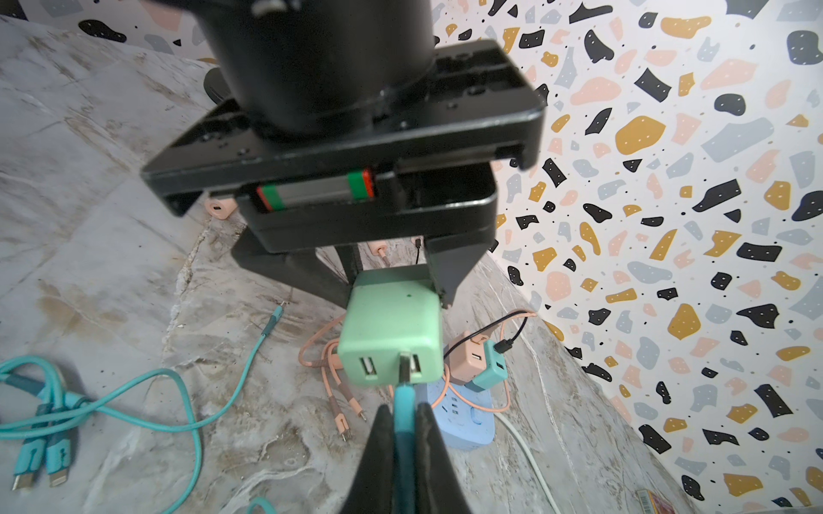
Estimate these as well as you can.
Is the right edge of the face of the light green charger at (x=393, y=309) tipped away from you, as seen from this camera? No
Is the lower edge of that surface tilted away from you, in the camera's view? No
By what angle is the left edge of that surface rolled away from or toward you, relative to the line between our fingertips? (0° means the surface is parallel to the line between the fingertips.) Away from me by 10 degrees
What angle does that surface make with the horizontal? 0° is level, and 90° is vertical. 43 degrees
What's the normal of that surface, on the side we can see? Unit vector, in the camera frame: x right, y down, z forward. (-0.15, -0.80, -0.57)
